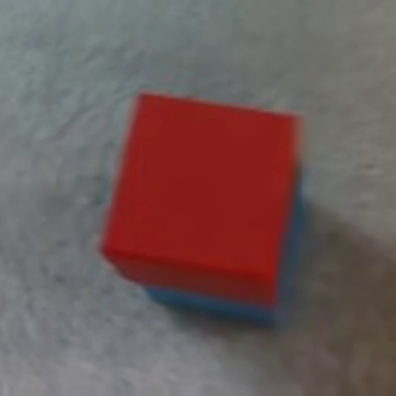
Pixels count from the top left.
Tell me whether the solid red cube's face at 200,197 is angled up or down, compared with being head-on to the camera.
Up.

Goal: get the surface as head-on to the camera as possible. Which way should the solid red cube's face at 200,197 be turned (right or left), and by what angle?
Turn it right by 7°.

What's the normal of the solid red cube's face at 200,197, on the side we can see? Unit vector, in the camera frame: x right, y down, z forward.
[-0.13, -0.24, -0.96]

